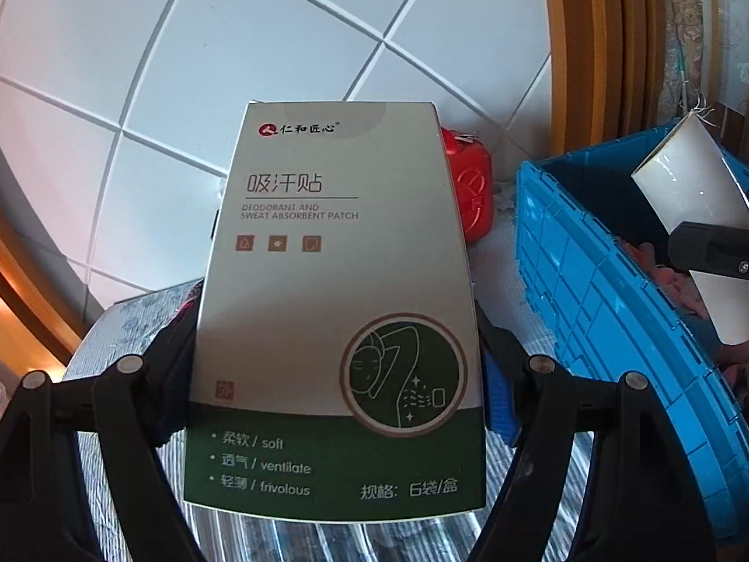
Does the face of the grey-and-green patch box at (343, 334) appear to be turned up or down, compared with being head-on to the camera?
Up

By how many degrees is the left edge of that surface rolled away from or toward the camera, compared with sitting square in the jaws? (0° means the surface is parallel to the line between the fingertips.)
3° away

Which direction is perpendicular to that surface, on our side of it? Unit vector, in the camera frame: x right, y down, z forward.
x=0.07, y=-0.35, z=-0.94

